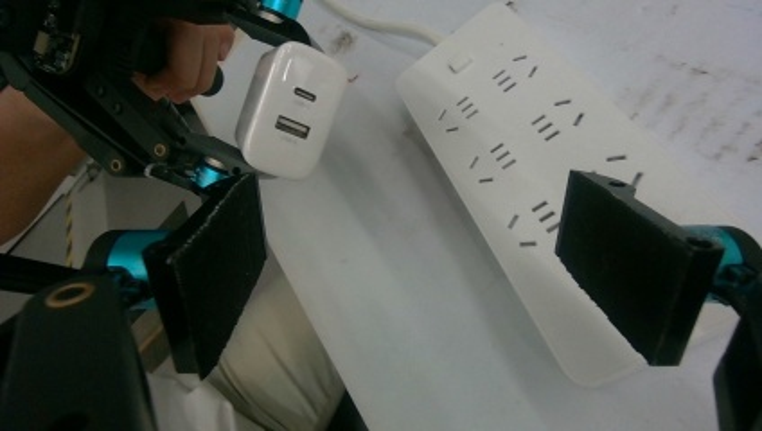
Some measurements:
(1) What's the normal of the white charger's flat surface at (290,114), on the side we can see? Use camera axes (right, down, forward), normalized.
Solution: [0.33, 0.29, -0.90]
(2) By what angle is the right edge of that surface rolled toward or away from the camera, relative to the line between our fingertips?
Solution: 19° away.
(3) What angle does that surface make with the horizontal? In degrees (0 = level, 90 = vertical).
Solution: 64°.
